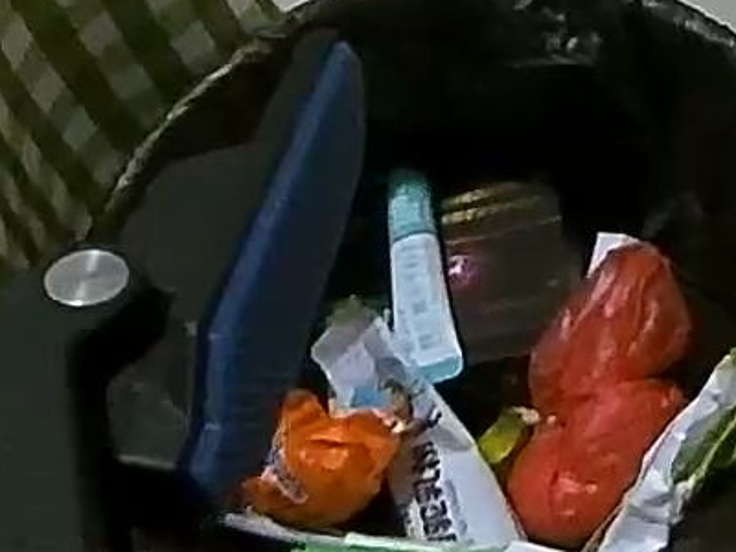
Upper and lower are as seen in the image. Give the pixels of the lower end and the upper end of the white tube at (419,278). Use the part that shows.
(435,385) and (404,169)
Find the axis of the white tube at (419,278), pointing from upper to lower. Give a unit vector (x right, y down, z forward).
[0.07, 0.84, -0.53]
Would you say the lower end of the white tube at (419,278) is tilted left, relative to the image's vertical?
No.
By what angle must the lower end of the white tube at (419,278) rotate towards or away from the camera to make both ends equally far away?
Turn it 32 degrees away from the camera.
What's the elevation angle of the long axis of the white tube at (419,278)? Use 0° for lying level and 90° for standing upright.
7 degrees.
